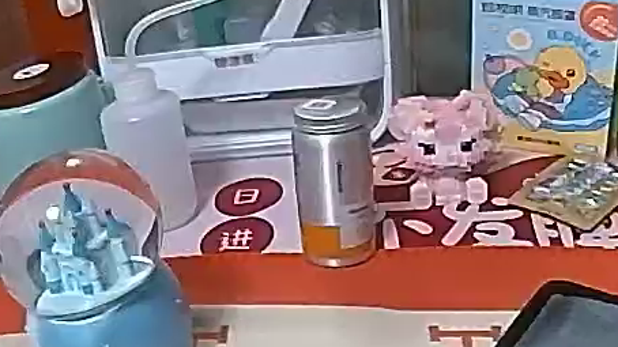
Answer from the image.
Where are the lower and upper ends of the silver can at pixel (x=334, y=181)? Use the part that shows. (x=340, y=266) and (x=329, y=96)
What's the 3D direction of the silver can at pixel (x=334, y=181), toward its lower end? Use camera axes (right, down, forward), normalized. (0.08, 0.94, 0.34)
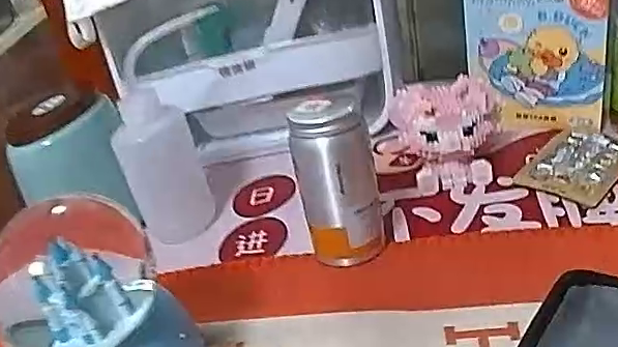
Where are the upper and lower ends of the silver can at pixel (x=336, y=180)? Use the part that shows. (x=319, y=96) and (x=354, y=264)
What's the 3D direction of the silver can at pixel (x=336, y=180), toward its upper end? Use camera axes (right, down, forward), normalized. (-0.21, -0.90, -0.37)
